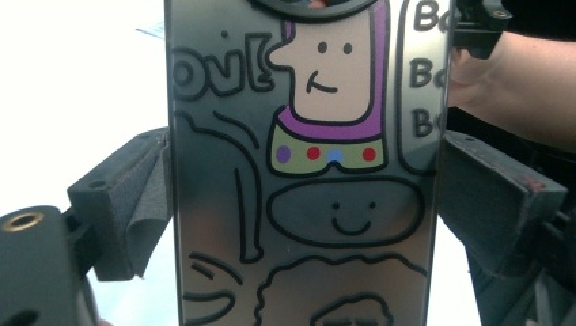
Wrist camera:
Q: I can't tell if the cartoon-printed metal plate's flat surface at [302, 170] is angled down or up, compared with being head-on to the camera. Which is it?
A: down
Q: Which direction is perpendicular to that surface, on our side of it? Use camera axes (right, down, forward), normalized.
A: [0.02, 0.20, -0.98]
